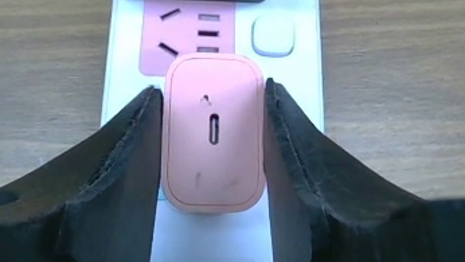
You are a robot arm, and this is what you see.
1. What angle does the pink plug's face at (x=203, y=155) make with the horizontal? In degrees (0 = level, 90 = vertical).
19°.
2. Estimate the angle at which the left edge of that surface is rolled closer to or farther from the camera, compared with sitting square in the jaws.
12° closer.
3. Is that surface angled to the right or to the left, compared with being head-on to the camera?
Right.
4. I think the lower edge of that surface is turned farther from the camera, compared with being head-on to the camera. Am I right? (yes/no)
Yes.
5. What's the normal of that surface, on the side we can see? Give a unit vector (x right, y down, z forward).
[0.20, 0.17, -0.96]
